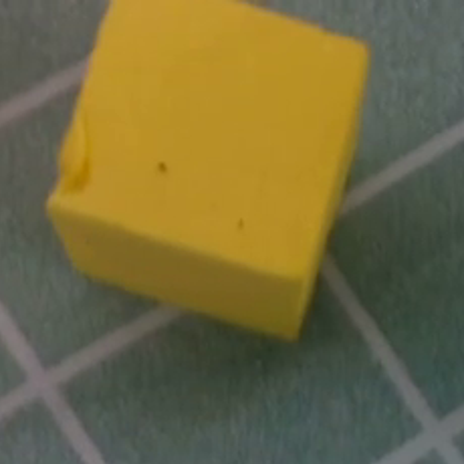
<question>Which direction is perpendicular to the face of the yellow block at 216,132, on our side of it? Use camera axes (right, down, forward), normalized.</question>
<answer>(-0.04, -0.34, -0.94)</answer>
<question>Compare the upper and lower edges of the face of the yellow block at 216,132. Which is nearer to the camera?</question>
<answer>The lower edge.</answer>
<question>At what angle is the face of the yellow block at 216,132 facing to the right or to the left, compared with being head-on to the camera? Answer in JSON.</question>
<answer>{"direction": "left", "degrees": 3}</answer>
